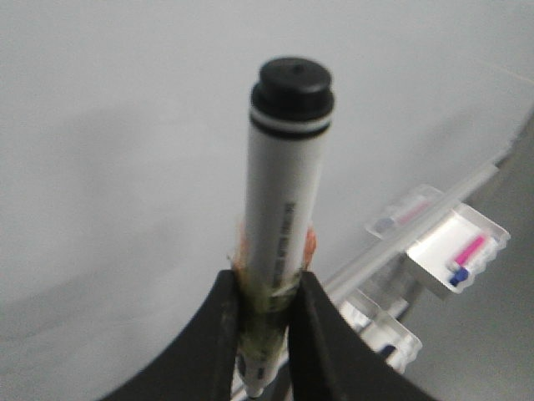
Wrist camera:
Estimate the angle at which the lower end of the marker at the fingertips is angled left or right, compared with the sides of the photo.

Left by 7 deg

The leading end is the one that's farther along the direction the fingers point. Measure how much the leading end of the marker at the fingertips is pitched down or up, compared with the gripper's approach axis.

Down by 71 deg

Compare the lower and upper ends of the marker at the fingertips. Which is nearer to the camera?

Upper

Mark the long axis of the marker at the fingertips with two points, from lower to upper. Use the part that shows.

[255, 398] and [296, 58]

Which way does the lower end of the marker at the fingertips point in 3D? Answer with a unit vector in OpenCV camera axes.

[-0.07, 0.75, 0.66]

